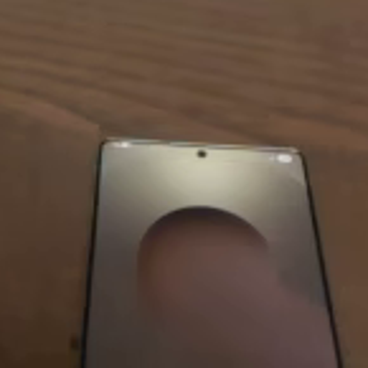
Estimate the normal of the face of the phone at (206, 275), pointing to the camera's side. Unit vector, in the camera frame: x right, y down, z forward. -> [0.12, -0.63, -0.76]
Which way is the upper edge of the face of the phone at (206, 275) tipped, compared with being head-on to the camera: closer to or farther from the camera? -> Farther from the camera.
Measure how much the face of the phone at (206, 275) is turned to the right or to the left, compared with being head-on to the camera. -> To the right by 10 deg.
